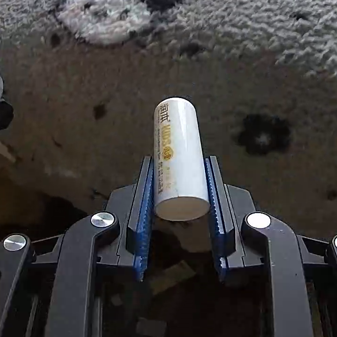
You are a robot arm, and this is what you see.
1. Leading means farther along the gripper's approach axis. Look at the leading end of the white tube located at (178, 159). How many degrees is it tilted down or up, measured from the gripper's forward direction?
25° up.
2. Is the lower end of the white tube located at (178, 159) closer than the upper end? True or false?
True.
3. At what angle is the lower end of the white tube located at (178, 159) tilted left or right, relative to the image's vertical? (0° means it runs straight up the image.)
5° right.
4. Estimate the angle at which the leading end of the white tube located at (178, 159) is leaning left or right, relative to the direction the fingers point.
4° left.
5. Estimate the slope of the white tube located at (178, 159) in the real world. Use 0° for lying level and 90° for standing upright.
6°.
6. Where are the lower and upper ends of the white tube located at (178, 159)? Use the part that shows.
(183, 221) and (173, 97)
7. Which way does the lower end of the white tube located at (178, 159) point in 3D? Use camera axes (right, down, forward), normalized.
(0.04, 0.81, -0.58)
